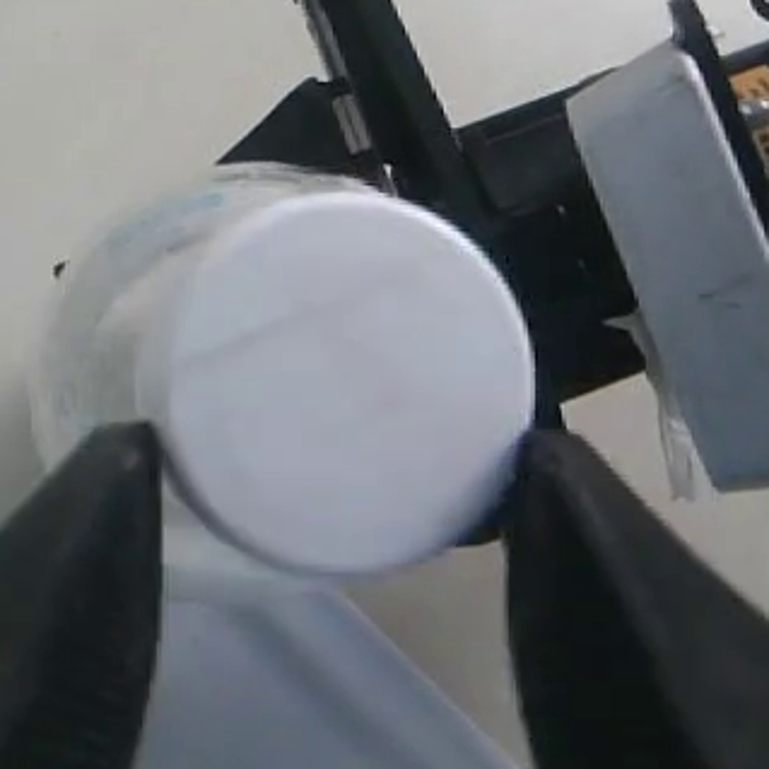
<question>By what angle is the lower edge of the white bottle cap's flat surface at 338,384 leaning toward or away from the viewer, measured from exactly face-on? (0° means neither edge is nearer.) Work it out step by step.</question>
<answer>Normal (right, down, forward): (0.23, 0.13, -0.97)
Result: away by 8°</answer>
